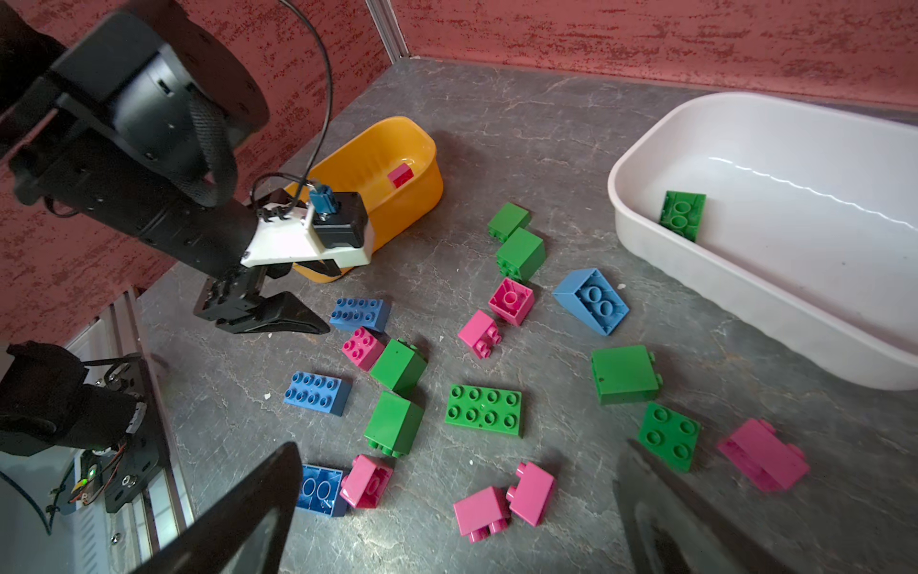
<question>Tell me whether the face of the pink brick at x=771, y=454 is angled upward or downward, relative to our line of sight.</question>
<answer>upward</answer>
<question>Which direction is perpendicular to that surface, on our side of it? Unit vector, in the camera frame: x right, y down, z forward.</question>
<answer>[-0.32, -0.51, -0.80]</answer>
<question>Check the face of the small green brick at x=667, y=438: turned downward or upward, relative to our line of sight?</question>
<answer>upward</answer>
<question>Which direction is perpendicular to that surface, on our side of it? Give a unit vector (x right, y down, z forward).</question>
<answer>[-0.26, -0.50, -0.82]</answer>
